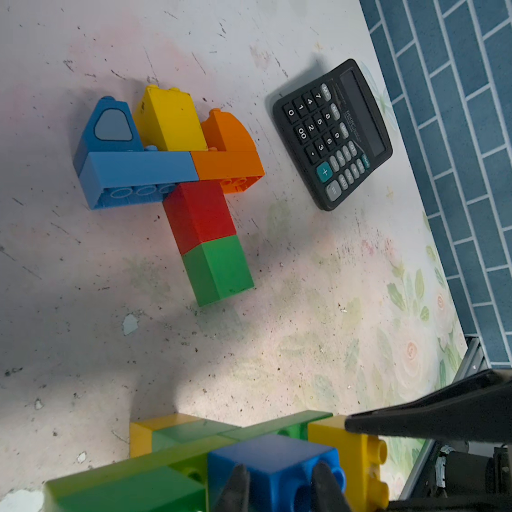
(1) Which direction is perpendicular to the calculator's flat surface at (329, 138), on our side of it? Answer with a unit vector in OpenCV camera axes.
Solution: (0.51, -0.17, -0.85)
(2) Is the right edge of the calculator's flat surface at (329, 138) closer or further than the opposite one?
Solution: Further.
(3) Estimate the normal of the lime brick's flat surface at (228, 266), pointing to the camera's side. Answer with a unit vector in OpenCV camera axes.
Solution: (0.58, -0.24, -0.78)
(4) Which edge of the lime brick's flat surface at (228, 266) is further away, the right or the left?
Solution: Right.
